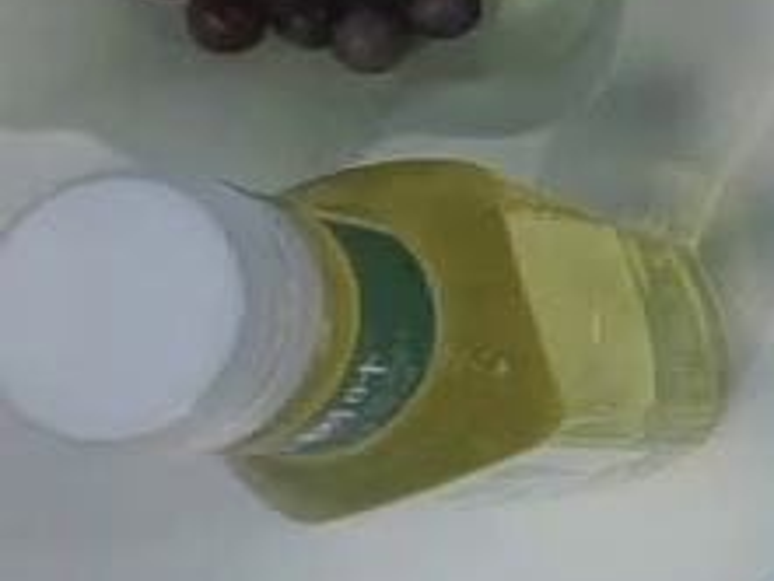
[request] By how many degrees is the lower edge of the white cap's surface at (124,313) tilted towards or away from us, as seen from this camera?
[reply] towards us by 5°
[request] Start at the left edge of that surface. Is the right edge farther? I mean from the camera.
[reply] no
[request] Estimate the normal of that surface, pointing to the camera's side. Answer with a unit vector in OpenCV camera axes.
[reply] (-0.39, -0.08, -0.92)
